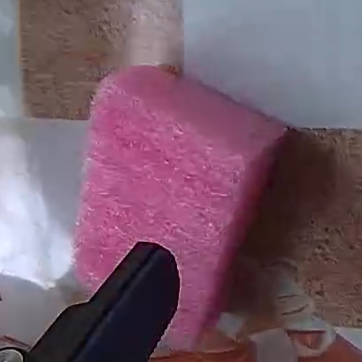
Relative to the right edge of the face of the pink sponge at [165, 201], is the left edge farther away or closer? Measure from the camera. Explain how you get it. Normal (right, down, forward): (-0.52, 0.35, -0.78)
Result: farther away
